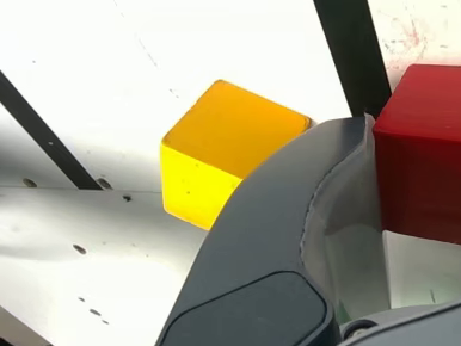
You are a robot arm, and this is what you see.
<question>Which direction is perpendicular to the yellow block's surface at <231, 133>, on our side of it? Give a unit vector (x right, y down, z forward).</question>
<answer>[-0.01, -0.58, -0.81]</answer>
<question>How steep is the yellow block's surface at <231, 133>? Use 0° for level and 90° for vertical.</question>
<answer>86°</answer>
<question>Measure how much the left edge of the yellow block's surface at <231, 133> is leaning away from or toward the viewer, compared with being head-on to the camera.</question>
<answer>0°</answer>
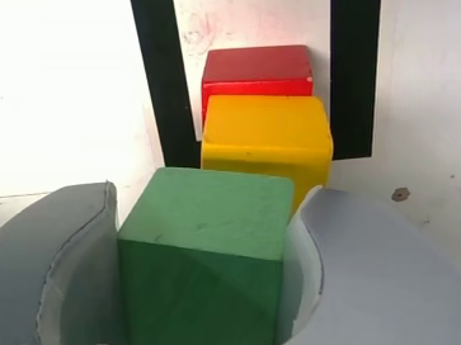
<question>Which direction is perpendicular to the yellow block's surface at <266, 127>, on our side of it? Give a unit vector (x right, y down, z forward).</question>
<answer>[0.03, -0.84, -0.54]</answer>
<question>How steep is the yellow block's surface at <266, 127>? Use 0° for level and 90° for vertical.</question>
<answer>88°</answer>
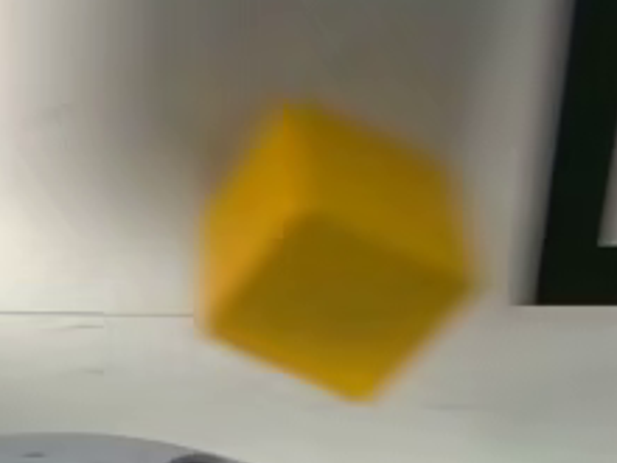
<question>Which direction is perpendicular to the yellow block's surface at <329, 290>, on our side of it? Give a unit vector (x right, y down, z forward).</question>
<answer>[0.07, 0.61, -0.79]</answer>
